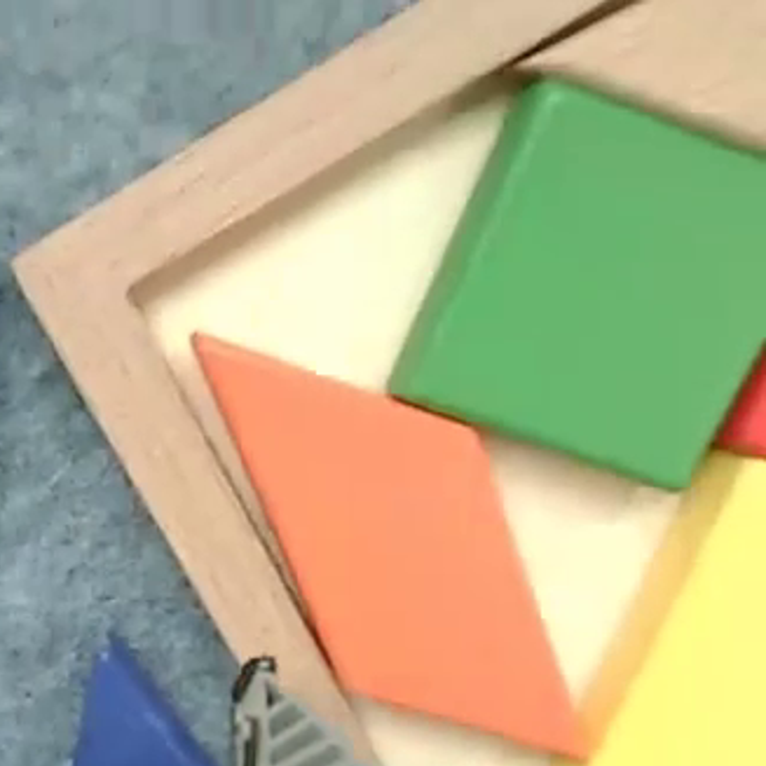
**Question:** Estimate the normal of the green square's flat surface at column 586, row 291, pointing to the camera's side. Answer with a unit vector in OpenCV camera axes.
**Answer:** [0.24, 0.17, -0.96]

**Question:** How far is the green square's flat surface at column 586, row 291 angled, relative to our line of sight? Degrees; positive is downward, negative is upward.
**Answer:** 7

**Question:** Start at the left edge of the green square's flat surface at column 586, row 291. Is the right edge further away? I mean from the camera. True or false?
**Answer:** True

